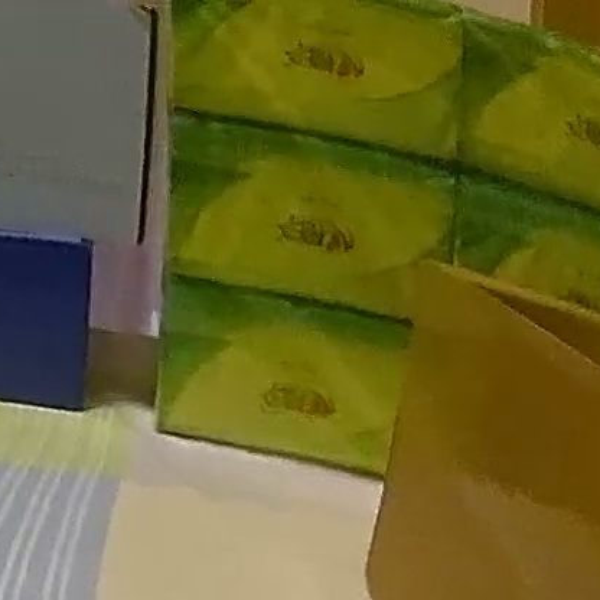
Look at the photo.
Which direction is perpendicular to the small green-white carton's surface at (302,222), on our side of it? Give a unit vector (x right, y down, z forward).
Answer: [0.08, 0.13, -0.99]
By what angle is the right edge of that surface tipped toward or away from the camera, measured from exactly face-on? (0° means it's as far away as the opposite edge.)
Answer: away from the camera by 5°
